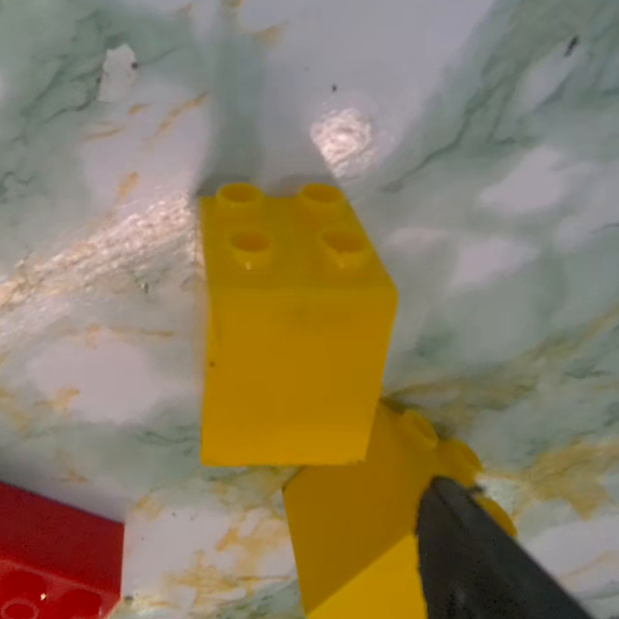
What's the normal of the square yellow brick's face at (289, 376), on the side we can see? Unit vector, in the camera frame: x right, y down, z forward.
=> x=0.22, y=0.60, z=-0.77
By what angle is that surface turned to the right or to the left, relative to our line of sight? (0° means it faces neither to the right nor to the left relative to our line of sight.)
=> 14 degrees to the right.
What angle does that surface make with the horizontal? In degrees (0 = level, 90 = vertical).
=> 1 degree.
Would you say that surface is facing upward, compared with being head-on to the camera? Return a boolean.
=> False
